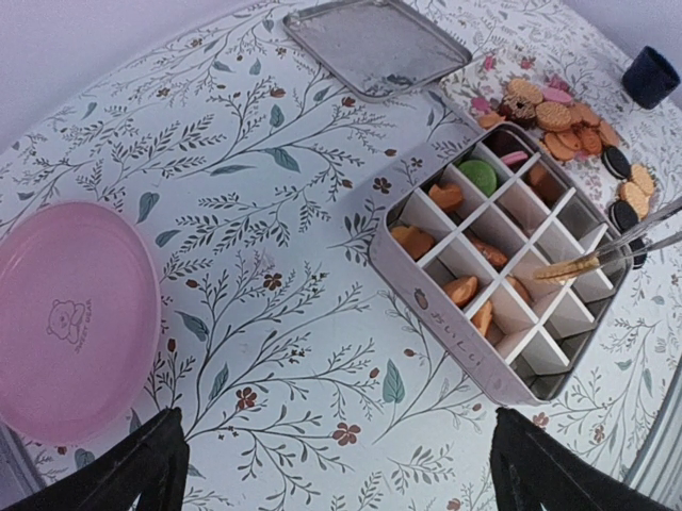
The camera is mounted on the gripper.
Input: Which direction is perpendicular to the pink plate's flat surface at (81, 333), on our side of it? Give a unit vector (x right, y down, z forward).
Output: [0.12, -0.33, -0.94]
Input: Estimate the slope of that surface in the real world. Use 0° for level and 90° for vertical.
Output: 2°
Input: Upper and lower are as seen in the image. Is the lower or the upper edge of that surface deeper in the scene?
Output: The upper edge
